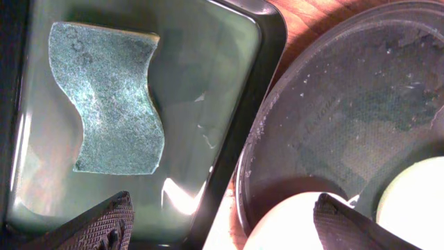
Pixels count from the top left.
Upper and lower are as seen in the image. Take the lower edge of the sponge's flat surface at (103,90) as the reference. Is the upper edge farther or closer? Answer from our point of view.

Closer.

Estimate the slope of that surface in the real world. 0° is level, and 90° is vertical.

2 degrees.

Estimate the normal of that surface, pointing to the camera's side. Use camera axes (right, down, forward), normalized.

[0.26, 0.35, -0.90]

